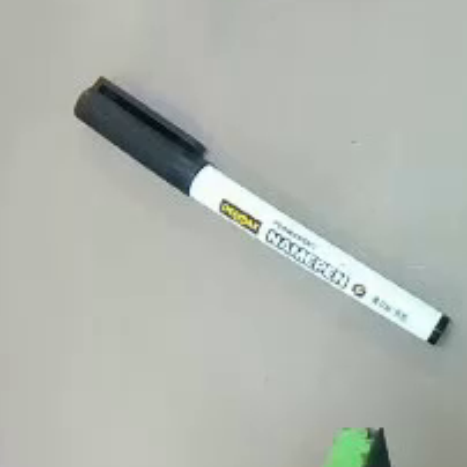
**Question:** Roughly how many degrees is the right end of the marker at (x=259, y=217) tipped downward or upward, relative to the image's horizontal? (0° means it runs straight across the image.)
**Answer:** 34° downward.

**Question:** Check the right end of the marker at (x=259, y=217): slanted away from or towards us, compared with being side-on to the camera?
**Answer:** Towards us.

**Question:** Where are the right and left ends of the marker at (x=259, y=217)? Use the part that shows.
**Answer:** (x=441, y=336) and (x=82, y=92)

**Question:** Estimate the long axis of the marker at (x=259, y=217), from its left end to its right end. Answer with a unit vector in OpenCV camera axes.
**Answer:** (0.81, 0.54, -0.23)

